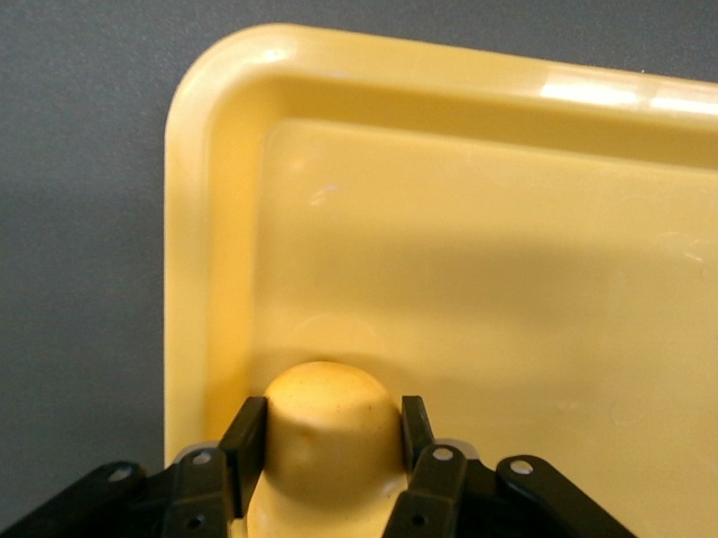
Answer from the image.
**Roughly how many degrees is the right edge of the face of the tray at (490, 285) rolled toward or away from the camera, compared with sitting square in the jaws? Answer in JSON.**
{"direction": "away", "degrees": 3}

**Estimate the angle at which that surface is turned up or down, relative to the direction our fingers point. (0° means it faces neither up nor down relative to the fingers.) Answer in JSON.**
{"direction": "down", "degrees": 8}

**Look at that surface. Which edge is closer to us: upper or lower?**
upper

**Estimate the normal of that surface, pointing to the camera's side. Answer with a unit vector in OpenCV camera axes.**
x=0.05, y=0.21, z=-0.98

